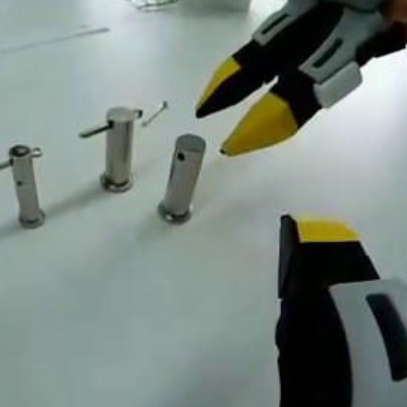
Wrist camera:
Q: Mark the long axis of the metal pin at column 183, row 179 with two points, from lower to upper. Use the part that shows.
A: column 173, row 223 and column 192, row 134
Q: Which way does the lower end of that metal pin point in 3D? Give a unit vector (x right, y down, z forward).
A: [-0.18, 0.66, 0.73]
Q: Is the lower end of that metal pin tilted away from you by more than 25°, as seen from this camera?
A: Yes.
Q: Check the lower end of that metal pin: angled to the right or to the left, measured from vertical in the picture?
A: Left.
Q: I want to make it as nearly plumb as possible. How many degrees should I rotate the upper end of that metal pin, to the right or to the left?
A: Turn it right by 2°.
